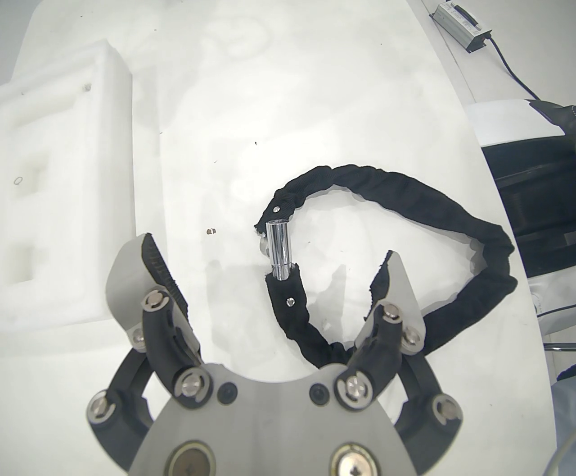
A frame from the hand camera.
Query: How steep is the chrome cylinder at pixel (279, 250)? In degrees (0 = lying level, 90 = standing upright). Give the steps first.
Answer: Ends: upper (276, 219); lower (282, 280)
Axis, lower to upper (right, down, forward): [-0.10, -0.99, -0.03]
Up: [-0.02, -0.20, -0.98]
Result: 13 deg
